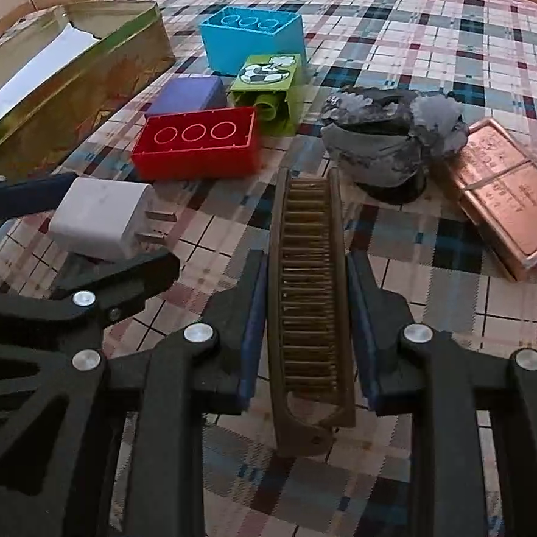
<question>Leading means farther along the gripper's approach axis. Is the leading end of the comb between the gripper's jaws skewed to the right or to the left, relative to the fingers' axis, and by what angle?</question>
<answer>1° to the left</answer>
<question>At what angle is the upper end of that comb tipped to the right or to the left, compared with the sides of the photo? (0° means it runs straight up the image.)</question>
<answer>1° to the left</answer>
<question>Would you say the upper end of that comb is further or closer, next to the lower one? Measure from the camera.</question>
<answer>Further</answer>
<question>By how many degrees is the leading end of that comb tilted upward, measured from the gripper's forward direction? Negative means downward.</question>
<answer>32</answer>
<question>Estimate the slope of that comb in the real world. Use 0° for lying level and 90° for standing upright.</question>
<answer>1°</answer>
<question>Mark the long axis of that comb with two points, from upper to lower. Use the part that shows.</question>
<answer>x=306, y=168 and x=312, y=457</answer>
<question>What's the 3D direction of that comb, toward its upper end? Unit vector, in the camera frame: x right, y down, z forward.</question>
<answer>(0.04, -0.89, 0.45)</answer>
